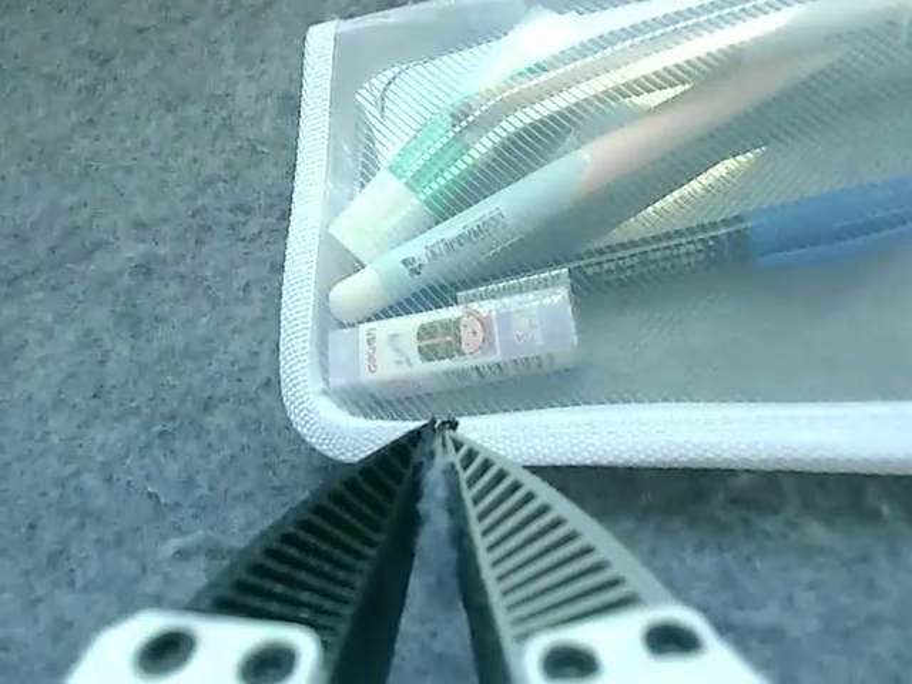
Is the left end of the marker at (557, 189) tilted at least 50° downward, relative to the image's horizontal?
no
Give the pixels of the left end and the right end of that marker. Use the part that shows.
(332, 311) and (834, 39)
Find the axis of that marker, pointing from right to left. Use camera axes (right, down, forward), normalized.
[-0.88, 0.46, 0.12]
